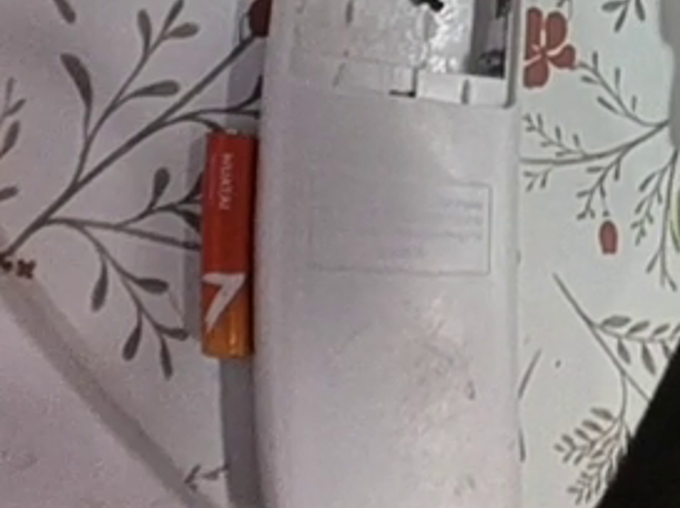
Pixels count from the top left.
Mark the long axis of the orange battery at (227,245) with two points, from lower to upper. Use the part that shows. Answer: (225,358) and (234,133)
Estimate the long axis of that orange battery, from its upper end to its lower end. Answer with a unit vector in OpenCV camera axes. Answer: x=-0.07, y=0.99, z=0.10
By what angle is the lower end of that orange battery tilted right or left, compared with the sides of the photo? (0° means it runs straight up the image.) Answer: 2° left
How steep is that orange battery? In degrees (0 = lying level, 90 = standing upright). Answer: 0°
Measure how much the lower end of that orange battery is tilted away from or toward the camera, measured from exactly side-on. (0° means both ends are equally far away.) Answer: 6° away
